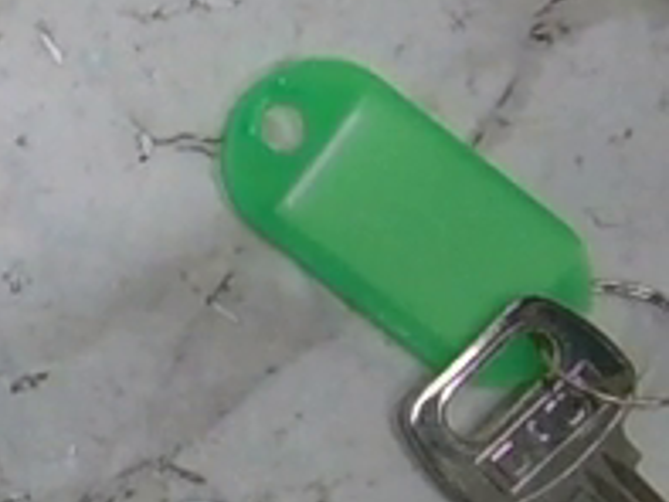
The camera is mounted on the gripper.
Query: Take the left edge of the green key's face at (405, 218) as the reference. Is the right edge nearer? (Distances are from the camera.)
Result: no
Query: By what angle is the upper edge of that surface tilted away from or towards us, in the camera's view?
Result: away from us by 6 degrees
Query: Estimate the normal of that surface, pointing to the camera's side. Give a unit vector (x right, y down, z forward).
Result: x=0.47, y=-0.08, z=-0.88
